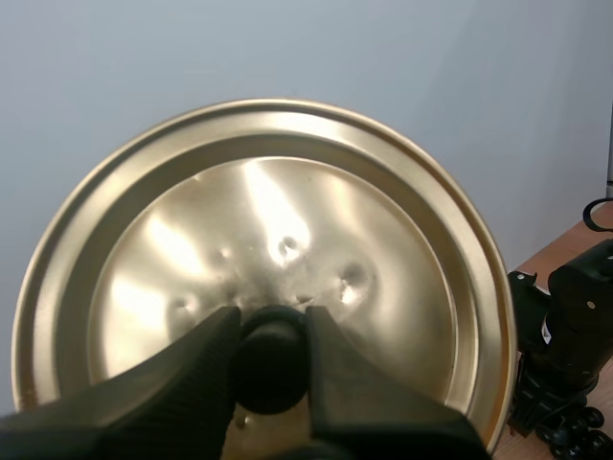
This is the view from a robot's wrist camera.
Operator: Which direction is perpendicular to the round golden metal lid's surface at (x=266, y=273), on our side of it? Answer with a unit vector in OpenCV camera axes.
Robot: x=-0.01, y=0.00, z=-1.00
